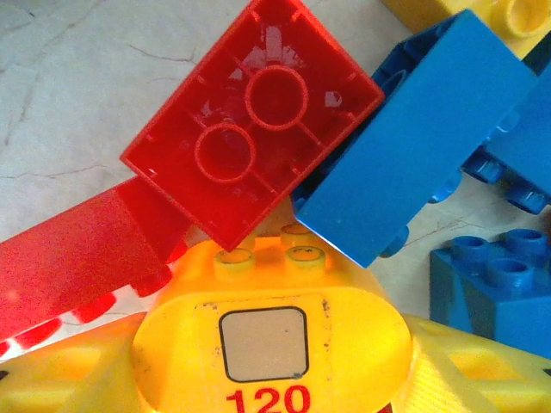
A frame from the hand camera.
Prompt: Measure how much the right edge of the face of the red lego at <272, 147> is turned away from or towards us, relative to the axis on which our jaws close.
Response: 0 degrees.

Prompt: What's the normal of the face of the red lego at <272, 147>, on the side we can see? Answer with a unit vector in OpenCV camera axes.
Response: [0.02, 0.25, -0.97]

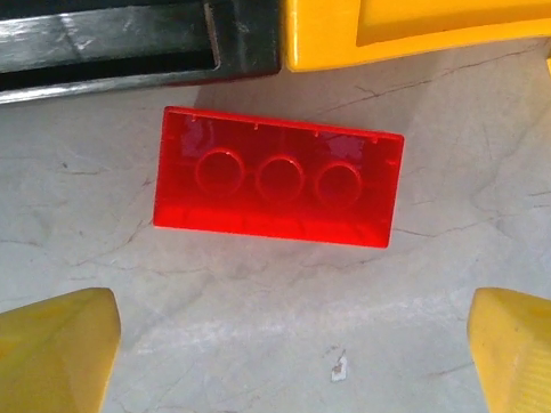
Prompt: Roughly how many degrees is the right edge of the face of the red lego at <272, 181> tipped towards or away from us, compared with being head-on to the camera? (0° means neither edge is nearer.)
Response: Away from us by 4 degrees.

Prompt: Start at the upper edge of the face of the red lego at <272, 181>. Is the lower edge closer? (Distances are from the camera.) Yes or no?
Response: No.

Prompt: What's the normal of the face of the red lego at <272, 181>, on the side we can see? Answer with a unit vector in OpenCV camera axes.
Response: [0.07, 0.20, -0.98]

